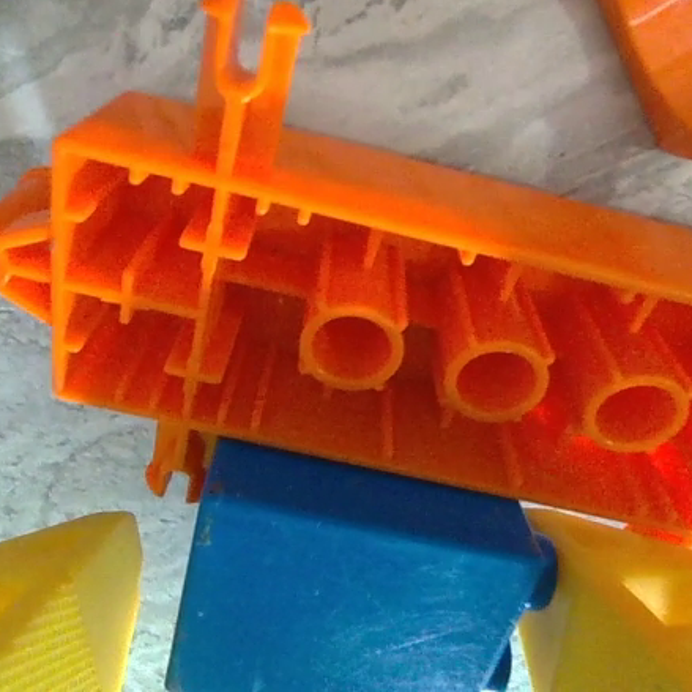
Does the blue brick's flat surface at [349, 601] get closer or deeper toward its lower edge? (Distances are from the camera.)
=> deeper
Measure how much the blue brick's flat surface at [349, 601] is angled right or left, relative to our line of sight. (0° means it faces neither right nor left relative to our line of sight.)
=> right by 1 deg
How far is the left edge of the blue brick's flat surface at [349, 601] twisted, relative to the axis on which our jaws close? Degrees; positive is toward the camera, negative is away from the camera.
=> -1
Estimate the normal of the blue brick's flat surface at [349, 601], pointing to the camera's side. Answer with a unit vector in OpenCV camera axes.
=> (0.01, 0.41, -0.91)
